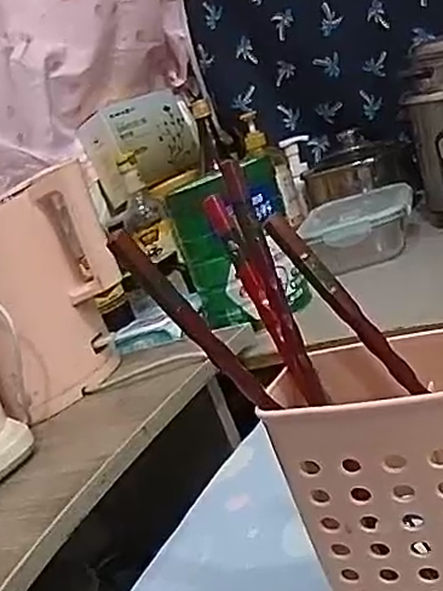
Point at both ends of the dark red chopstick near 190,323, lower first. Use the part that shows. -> 274,411 and 110,234
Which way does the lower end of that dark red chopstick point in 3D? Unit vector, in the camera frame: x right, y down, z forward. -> (0.64, 0.70, 0.32)
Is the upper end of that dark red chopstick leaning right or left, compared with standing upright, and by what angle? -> left by 19°
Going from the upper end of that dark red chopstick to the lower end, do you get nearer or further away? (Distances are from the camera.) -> further away
